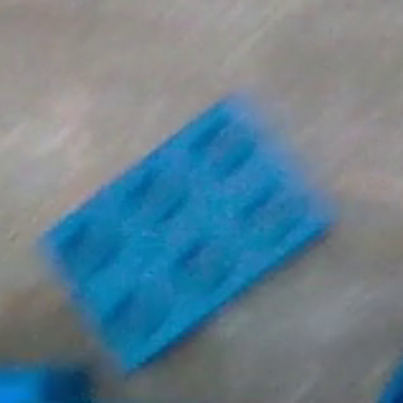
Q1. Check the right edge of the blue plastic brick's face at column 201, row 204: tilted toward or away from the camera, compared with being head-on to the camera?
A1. toward the camera

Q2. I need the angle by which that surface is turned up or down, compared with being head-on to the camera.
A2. 5° up

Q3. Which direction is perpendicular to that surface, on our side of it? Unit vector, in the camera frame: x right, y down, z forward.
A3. [-0.20, -0.09, -0.98]

